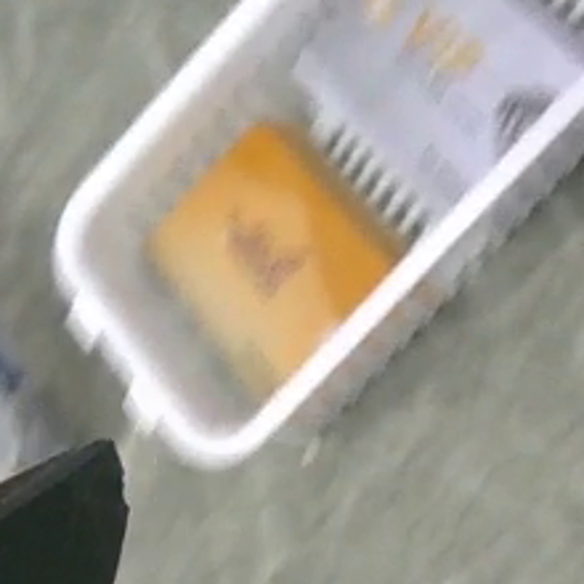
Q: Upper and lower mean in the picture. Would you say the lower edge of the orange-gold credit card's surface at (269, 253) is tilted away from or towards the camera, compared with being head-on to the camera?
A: Towards the camera
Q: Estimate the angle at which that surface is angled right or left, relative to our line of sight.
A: Left by 34 degrees
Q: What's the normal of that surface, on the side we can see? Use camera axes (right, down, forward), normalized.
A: x=-0.53, y=-0.26, z=-0.81
